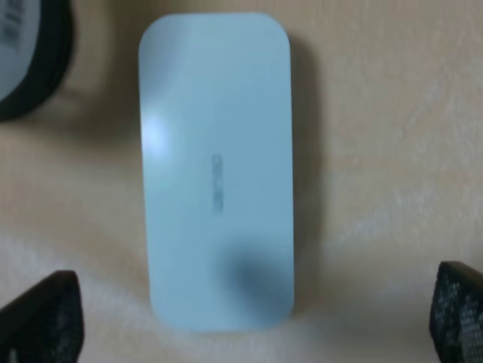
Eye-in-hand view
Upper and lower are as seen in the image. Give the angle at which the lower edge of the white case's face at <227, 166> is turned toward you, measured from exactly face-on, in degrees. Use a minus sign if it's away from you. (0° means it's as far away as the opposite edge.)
-5
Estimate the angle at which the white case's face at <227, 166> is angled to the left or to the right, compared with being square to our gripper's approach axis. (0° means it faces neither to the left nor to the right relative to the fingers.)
Left by 1°.
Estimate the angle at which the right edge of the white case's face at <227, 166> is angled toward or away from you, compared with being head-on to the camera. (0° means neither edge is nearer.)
Toward by 2°.
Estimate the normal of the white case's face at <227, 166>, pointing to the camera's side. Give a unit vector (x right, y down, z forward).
x=-0.01, y=0.12, z=-0.99
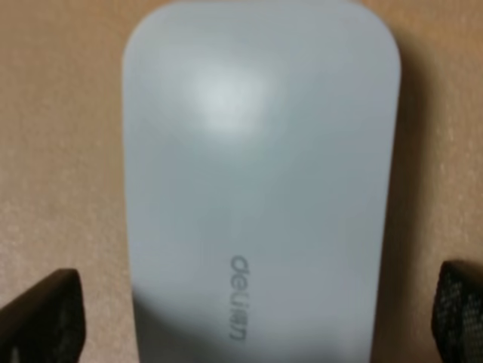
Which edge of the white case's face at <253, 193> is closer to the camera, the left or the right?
Right.
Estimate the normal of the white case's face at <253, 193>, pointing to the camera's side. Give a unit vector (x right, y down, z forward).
x=-0.22, y=0.25, z=-0.94
